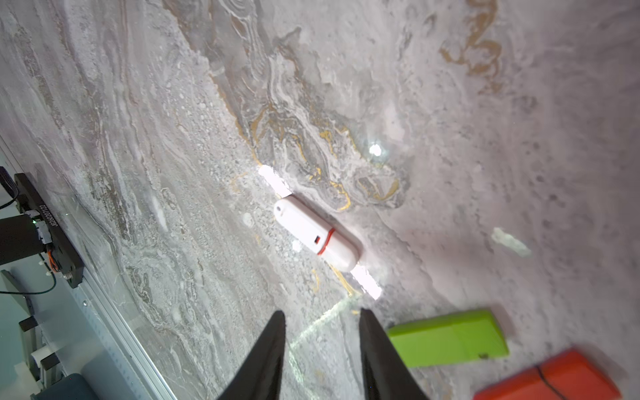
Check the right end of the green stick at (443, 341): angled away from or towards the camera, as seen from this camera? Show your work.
Ends: right (501, 329); left (391, 351)
Axis, left to right (right, down, forward): x=0.75, y=-0.46, z=-0.47
Result: Towards the camera

